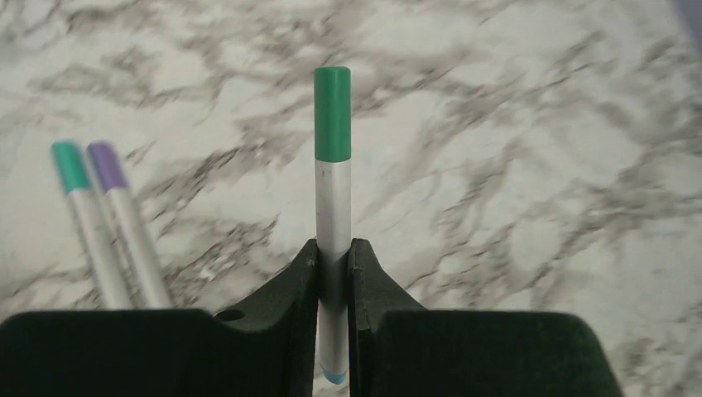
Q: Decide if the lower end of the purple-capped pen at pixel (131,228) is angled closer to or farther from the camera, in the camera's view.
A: closer
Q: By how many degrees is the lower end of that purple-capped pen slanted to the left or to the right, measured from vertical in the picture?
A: right by 20 degrees
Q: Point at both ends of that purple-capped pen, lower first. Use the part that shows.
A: (162,311) and (98,141)
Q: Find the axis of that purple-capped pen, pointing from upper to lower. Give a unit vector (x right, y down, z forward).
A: [0.39, 0.92, -0.08]
